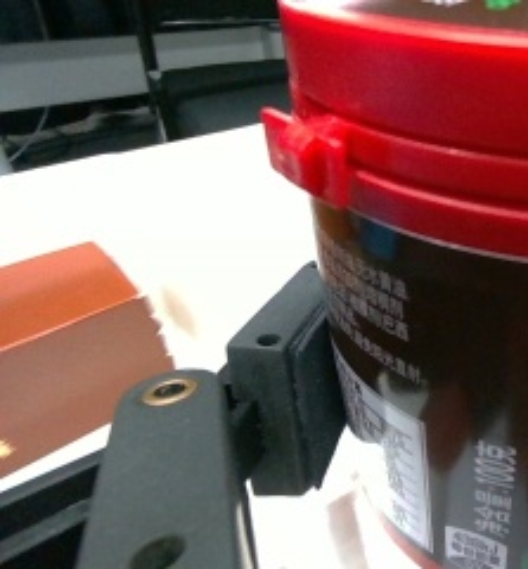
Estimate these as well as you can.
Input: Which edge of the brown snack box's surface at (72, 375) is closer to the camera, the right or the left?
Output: Left
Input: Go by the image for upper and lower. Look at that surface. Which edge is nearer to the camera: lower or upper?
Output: Upper
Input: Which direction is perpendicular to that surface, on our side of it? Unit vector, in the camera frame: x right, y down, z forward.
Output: x=0.47, y=0.48, z=-0.74
